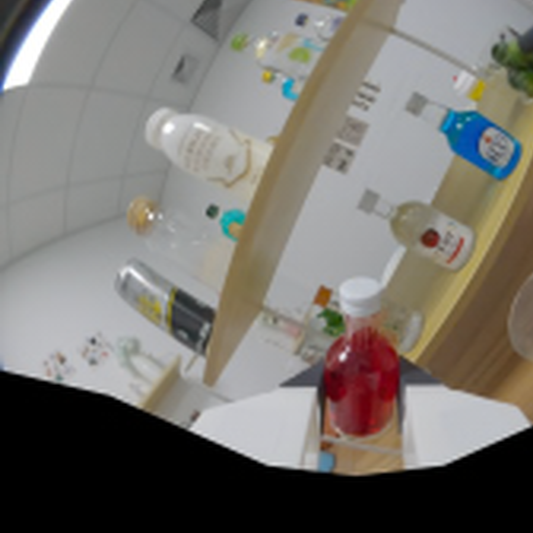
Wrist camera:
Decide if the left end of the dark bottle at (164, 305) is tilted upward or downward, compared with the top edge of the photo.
up
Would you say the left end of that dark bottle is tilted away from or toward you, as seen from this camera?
away
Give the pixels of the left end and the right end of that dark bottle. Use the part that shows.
(120, 269) and (213, 337)
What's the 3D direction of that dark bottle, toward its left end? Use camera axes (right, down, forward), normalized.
x=-0.88, y=-0.45, z=0.16
